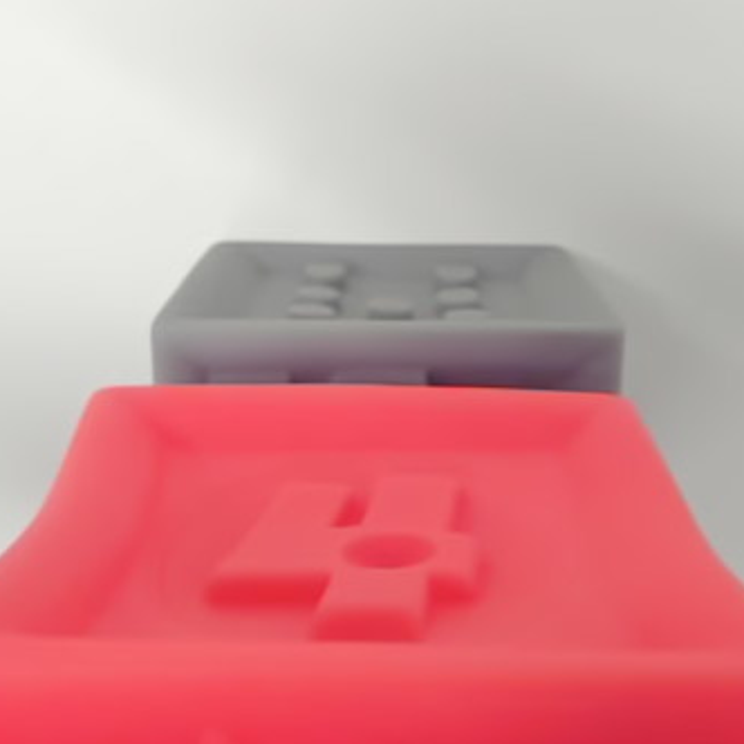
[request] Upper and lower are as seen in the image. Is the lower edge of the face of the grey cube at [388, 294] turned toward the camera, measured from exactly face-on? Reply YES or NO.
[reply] YES
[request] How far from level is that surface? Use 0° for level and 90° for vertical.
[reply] 88 deg
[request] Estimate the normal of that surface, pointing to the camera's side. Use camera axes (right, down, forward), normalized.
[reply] x=0.03, y=-0.96, z=-0.29
